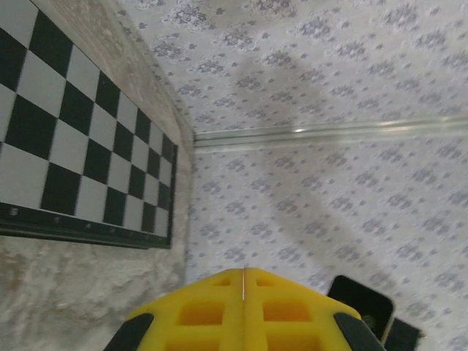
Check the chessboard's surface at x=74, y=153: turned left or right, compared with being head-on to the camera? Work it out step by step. Normal (right, down, forward): [0.98, -0.05, -0.20]
Result: right
